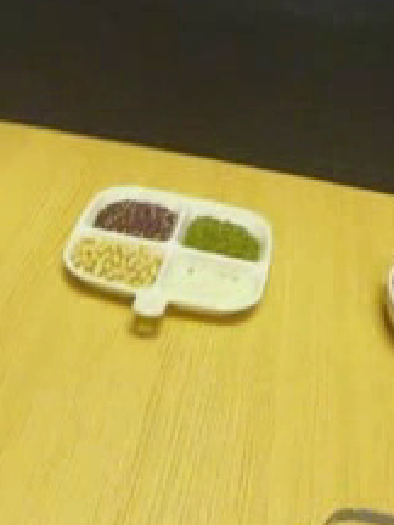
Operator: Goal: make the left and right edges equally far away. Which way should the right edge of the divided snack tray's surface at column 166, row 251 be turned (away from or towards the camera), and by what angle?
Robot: Turn it towards the camera by 7°.
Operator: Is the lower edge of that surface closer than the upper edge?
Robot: Yes.
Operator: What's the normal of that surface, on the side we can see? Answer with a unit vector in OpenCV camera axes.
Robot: [0.09, -0.79, -0.61]
